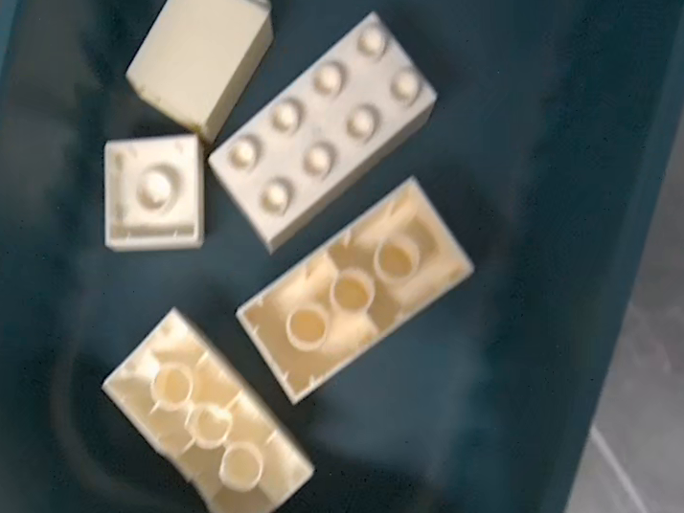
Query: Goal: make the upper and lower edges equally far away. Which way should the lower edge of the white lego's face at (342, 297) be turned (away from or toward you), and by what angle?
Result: turn it 14° away from me
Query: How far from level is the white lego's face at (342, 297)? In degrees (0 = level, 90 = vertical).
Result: 9°
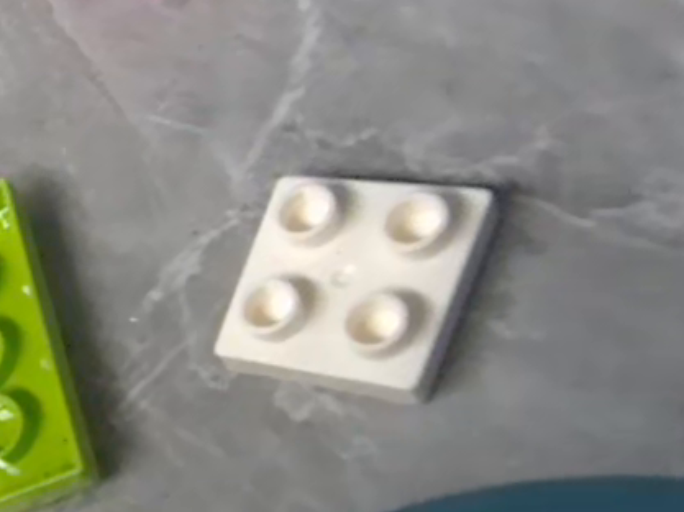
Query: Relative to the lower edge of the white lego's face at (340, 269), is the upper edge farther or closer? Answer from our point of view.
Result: farther
